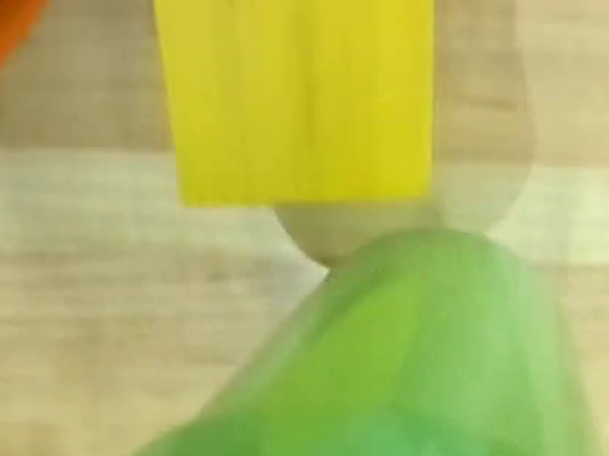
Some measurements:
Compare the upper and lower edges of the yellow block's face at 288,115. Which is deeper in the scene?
Lower.
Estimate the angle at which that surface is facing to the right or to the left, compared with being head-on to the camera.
Left by 3 deg.
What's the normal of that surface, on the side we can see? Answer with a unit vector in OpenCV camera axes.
x=-0.04, y=0.46, z=-0.89
